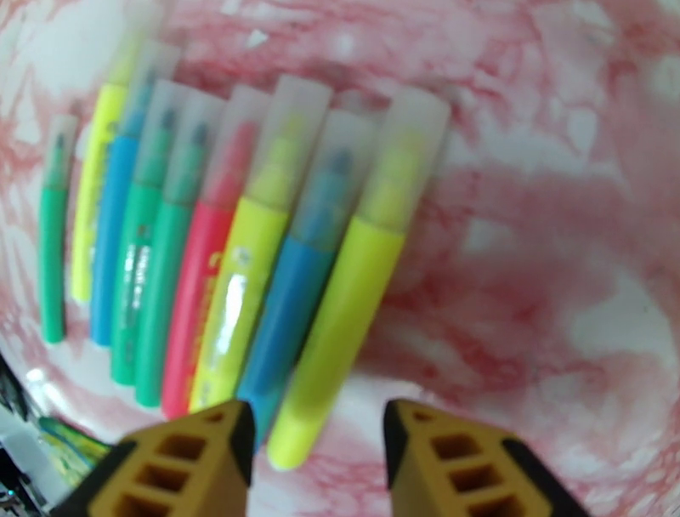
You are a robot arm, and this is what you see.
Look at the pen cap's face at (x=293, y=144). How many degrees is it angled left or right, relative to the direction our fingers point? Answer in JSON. {"direction": "right", "degrees": 1}
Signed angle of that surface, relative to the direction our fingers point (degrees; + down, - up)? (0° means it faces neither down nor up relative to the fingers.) -17
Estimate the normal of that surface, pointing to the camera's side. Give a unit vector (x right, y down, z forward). (0.07, 0.21, -0.97)
